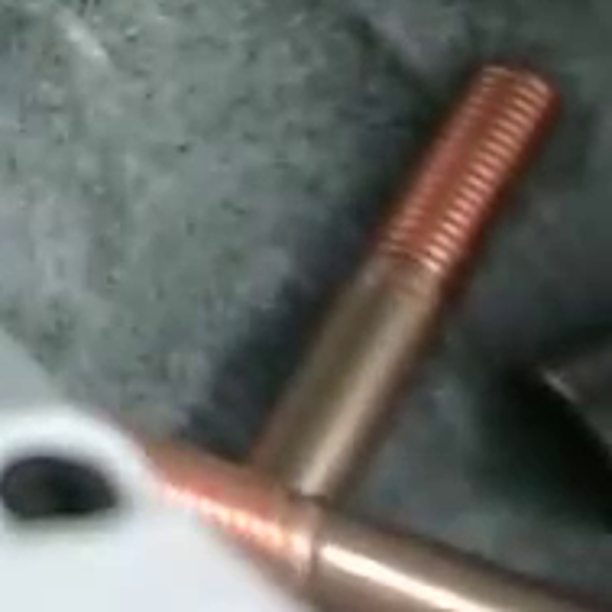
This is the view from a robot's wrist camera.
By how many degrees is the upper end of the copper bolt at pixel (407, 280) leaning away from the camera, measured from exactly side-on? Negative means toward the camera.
22
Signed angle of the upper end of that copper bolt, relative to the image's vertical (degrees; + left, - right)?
-29
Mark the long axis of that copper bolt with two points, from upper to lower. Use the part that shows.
(524, 69) and (288, 489)
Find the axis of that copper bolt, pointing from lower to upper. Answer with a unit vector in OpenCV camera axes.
[0.48, -0.81, 0.33]
